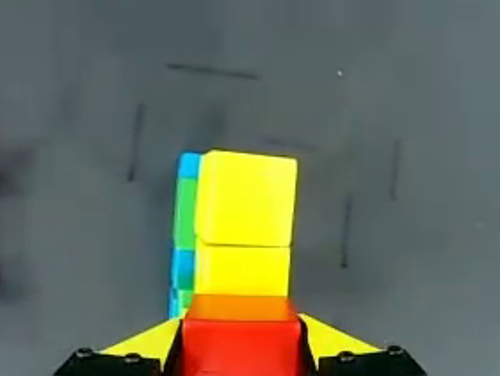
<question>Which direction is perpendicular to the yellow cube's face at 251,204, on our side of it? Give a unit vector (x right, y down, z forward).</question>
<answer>x=0.18, y=0.04, z=-0.98</answer>
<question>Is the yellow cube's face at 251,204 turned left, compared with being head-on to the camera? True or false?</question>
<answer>False.</answer>
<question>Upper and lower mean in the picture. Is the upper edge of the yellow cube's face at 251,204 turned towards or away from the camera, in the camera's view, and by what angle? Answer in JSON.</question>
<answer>{"direction": "towards", "degrees": 5}</answer>
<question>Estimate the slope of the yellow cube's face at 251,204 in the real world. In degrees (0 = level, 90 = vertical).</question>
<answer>3°.</answer>
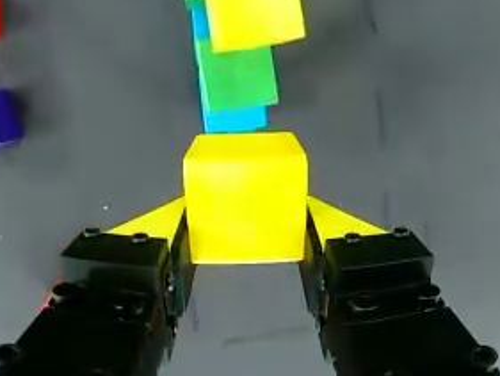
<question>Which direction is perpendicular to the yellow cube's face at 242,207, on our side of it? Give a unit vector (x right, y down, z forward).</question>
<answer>x=0.02, y=0.35, z=-0.94</answer>
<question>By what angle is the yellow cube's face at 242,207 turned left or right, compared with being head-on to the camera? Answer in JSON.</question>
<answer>{"direction": "none", "degrees": 0}</answer>
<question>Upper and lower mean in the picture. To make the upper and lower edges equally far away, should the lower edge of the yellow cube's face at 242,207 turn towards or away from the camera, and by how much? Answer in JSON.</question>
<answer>{"turn": "towards", "degrees": 23}</answer>
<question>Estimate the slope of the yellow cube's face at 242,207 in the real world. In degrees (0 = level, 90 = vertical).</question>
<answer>5°.</answer>
